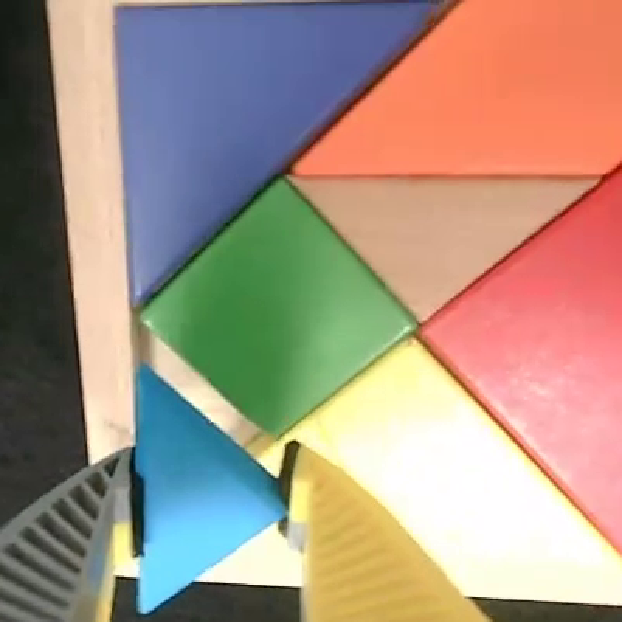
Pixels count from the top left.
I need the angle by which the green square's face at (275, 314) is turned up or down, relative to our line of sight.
20° down

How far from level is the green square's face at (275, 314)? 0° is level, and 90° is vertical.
3°

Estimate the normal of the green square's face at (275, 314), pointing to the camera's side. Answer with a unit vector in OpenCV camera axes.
x=0.02, y=0.34, z=-0.94

